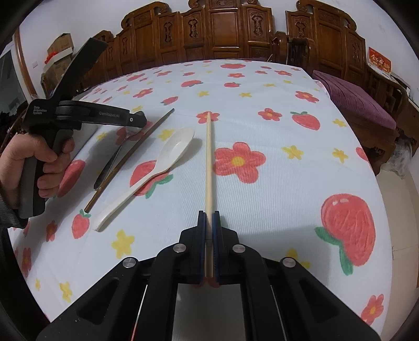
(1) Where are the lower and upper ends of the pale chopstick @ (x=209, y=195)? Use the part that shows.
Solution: (x=209, y=278) and (x=208, y=112)
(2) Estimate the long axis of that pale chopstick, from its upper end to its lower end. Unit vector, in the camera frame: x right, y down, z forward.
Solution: x=0.01, y=0.77, z=-0.64
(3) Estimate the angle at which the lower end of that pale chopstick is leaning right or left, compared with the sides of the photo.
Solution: 0 degrees
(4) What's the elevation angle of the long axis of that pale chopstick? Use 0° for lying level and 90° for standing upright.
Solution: 0 degrees
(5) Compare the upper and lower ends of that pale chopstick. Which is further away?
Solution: upper
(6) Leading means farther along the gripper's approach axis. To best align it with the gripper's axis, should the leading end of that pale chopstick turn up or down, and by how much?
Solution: turn it down by 38 degrees
